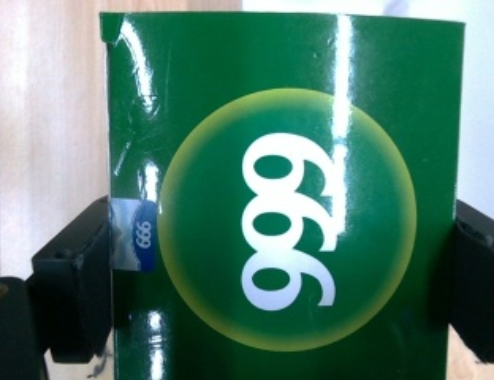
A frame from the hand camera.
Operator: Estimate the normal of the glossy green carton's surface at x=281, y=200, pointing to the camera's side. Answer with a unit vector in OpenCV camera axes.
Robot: [0.02, 0.08, -1.00]
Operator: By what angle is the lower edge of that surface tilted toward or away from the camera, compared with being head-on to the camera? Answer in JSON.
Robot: {"direction": "away", "degrees": 6}
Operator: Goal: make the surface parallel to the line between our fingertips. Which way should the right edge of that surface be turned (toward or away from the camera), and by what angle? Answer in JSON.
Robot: {"turn": "toward", "degrees": 1}
